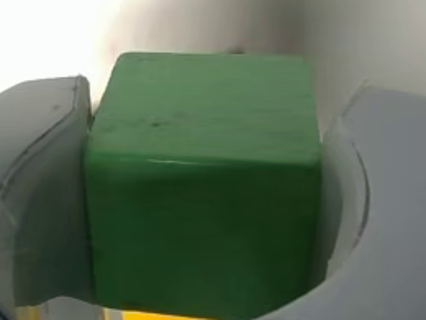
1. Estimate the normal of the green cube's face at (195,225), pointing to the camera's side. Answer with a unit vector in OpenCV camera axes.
x=-0.03, y=0.52, z=-0.86
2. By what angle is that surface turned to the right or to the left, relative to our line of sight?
To the left by 4°.
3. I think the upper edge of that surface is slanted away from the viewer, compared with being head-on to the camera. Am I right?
No.
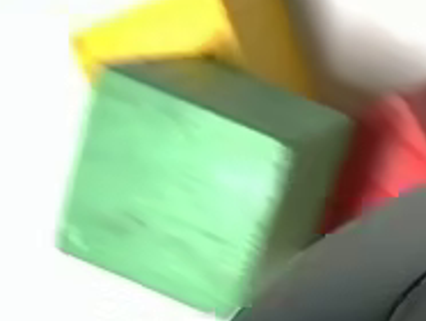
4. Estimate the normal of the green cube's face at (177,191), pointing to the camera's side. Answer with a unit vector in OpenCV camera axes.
x=-0.42, y=0.18, z=-0.89
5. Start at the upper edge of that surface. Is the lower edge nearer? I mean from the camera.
No.
